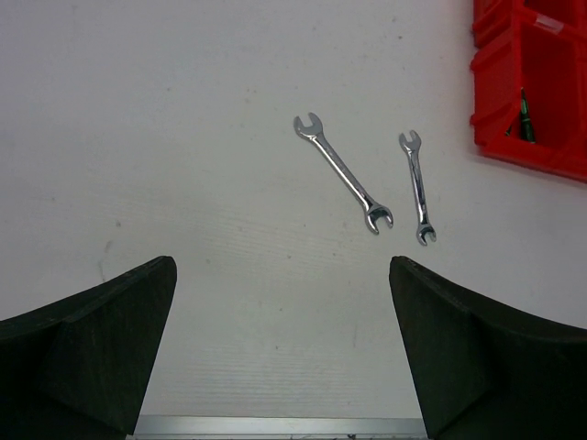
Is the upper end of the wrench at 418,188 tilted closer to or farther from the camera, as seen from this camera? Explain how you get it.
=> Ends: upper 408,131; lower 428,245
Axis, lower to upper (right, down, forward): [-0.11, -0.98, 0.16]
Result: Farther.
